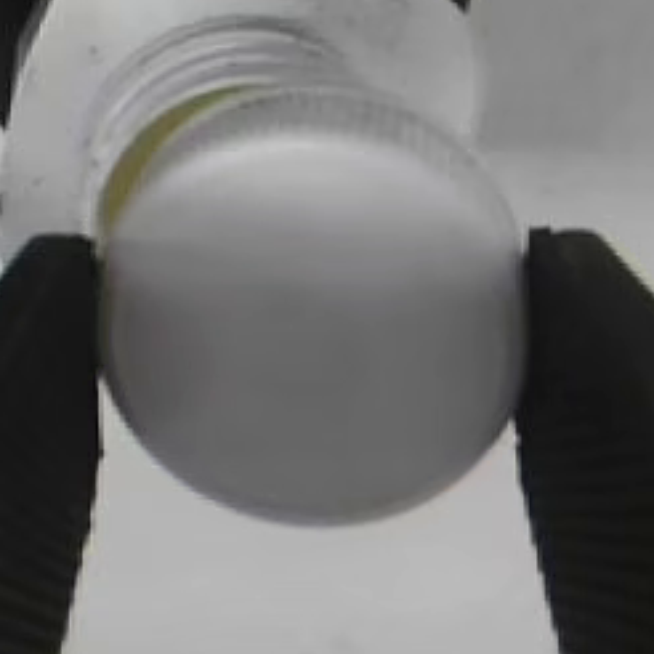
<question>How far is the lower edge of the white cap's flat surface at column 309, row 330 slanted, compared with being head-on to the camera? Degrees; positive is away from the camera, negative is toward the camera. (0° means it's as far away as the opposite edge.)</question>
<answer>23</answer>
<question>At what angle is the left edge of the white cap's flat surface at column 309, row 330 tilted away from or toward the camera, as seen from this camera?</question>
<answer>away by 3°</answer>
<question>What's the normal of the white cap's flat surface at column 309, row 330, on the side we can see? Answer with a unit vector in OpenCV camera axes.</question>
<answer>[-0.04, 0.39, -0.92]</answer>
